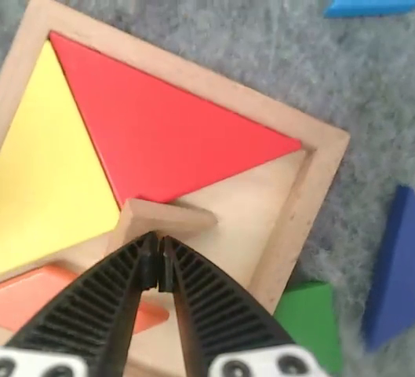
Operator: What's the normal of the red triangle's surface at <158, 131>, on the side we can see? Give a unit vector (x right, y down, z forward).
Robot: x=0.16, y=0.08, z=-0.98
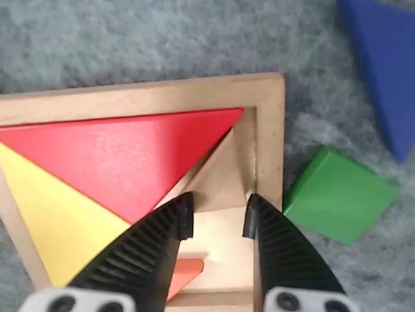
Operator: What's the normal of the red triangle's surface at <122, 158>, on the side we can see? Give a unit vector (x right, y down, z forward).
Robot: x=-0.01, y=0.45, z=-0.89
